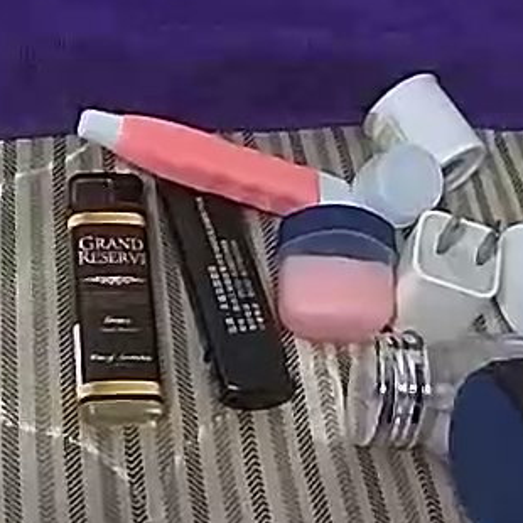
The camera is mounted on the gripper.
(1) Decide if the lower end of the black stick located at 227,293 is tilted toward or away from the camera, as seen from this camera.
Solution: Toward.
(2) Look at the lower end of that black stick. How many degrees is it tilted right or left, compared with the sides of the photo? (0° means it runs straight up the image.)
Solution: 17 degrees right.
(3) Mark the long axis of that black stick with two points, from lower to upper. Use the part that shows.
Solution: 264,412 and 190,174
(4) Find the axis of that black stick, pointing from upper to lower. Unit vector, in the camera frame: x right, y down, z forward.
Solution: (0.29, 0.82, -0.49)
